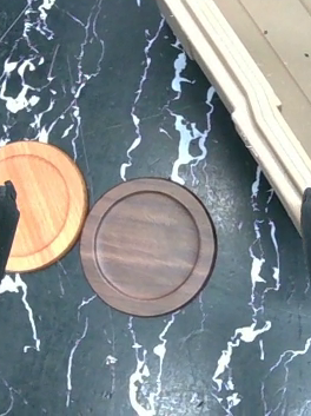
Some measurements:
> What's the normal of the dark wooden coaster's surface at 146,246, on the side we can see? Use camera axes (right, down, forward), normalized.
(-0.16, -0.12, -0.98)
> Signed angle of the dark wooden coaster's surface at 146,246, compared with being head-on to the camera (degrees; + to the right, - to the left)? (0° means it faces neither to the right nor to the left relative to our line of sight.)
-10
